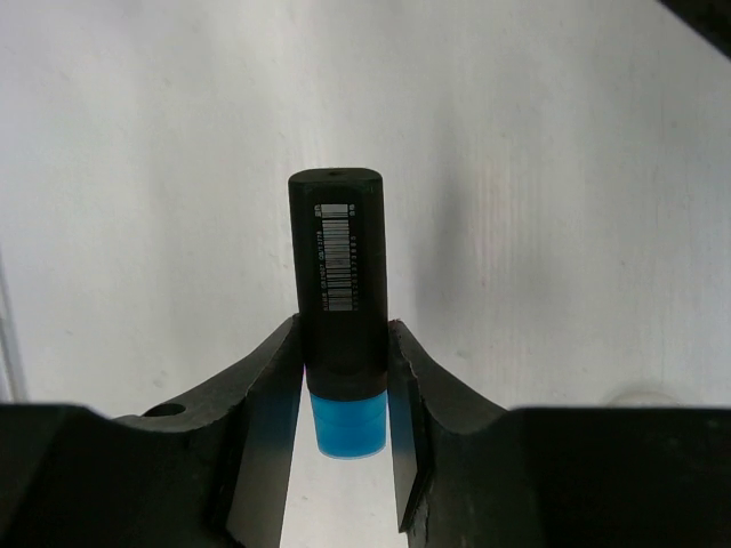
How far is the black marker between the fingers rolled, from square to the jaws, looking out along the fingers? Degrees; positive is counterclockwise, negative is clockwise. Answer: 2
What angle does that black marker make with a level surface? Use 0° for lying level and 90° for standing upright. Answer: 19°
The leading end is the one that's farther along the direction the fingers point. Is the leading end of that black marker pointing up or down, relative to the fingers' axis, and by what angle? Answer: 68° up
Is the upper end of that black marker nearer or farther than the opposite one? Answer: nearer
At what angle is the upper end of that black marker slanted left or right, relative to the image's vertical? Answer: 4° left
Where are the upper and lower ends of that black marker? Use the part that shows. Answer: [333, 169] and [353, 456]
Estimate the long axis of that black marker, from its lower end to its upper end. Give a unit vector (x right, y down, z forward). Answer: (-0.03, -0.88, -0.47)
